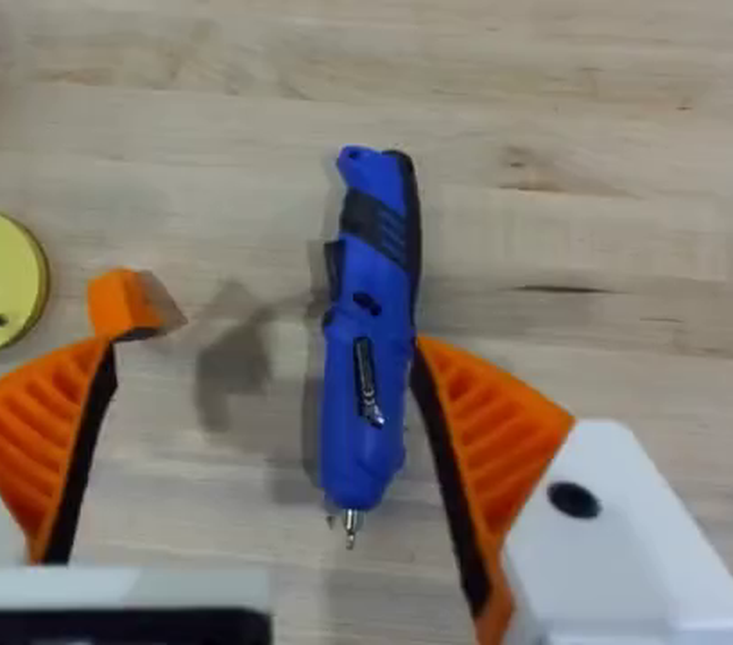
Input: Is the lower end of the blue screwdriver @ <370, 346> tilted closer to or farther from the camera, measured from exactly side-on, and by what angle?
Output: 0 degrees
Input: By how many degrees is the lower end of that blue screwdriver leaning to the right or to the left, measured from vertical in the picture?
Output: 4 degrees left
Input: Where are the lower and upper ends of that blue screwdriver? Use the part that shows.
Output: <354, 548> and <385, 148>
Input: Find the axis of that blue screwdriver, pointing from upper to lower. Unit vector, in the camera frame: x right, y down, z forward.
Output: x=-0.08, y=1.00, z=-0.04
